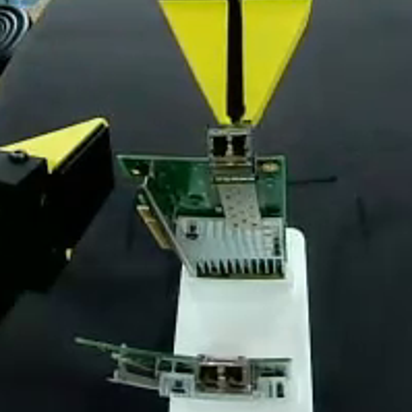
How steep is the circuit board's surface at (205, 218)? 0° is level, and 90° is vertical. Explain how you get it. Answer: Normal (right, down, forward): (-0.11, 0.86, -0.49)
Up: (-0.14, -0.45, -0.88)
Result: 87 deg
